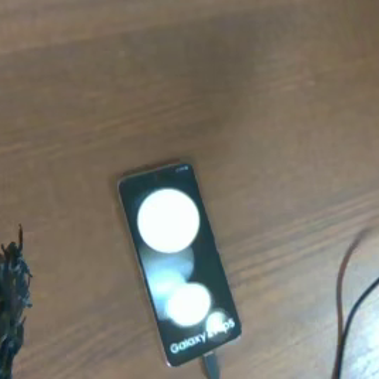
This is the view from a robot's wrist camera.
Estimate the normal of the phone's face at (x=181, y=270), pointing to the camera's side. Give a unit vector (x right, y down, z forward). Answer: x=0.26, y=-0.15, z=-0.96
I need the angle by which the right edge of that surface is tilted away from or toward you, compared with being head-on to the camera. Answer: 14° away from me
